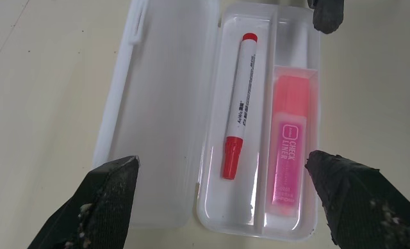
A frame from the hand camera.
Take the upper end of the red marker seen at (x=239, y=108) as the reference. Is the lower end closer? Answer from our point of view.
yes
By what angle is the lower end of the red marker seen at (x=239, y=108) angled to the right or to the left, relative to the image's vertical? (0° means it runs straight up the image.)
8° to the left
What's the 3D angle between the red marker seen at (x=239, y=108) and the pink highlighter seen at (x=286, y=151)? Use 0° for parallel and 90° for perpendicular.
1°
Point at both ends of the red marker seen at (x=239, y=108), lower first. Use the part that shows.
(x=229, y=179) and (x=250, y=32)
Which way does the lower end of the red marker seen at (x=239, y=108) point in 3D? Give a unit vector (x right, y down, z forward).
(-0.16, 0.94, -0.31)
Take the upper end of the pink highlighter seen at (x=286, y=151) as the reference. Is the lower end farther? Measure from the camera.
no
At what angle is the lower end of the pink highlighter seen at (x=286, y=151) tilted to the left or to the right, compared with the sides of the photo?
4° to the left
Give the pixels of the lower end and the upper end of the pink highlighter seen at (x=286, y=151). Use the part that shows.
(x=280, y=227) and (x=291, y=75)
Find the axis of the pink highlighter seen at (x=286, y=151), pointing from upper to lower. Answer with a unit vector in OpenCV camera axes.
(-0.14, 0.94, -0.30)
